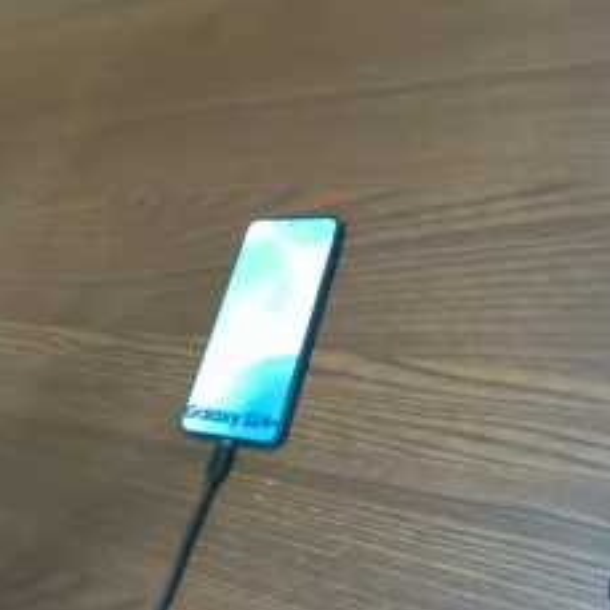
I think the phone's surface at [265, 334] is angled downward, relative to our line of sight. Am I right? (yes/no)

No

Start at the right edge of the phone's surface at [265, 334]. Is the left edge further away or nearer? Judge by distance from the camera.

Further away

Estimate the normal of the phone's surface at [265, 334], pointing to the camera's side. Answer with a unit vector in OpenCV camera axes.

[-0.46, -0.47, -0.76]

